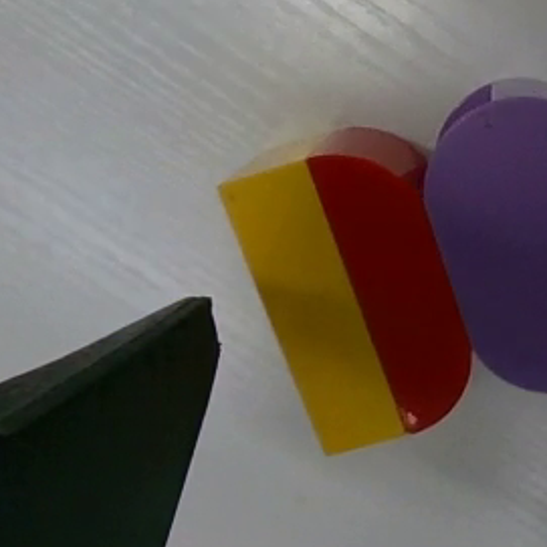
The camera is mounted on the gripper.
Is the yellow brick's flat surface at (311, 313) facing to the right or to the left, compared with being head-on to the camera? to the left
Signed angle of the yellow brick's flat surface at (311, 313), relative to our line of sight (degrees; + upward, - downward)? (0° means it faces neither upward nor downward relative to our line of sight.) -24
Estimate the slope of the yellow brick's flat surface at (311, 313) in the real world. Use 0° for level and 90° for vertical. 1 degree
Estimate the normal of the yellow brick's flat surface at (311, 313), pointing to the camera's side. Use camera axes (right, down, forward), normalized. (-0.27, 0.35, -0.90)
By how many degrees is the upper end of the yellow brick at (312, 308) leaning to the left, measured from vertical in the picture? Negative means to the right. 19
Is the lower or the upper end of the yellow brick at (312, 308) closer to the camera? the upper end
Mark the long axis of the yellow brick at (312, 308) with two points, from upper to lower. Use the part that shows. (263, 168) and (362, 451)
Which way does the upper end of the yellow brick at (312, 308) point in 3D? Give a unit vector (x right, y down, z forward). (-0.33, -0.91, -0.25)
